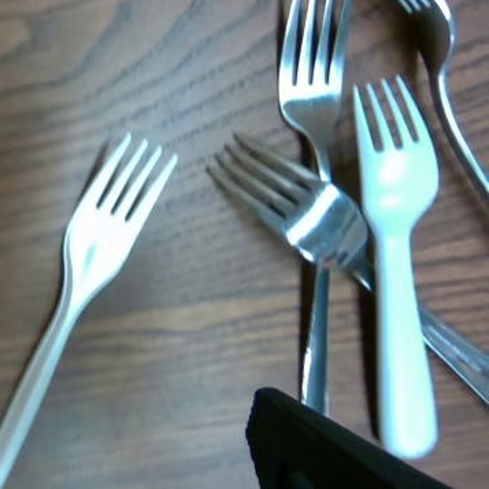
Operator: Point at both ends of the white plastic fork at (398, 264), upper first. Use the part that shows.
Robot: (394, 78) and (403, 457)
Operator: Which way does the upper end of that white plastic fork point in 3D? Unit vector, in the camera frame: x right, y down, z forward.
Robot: [-0.11, -0.92, -0.37]
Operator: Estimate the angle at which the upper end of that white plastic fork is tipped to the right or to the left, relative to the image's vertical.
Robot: left by 1°
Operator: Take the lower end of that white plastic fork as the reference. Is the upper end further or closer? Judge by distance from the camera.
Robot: closer
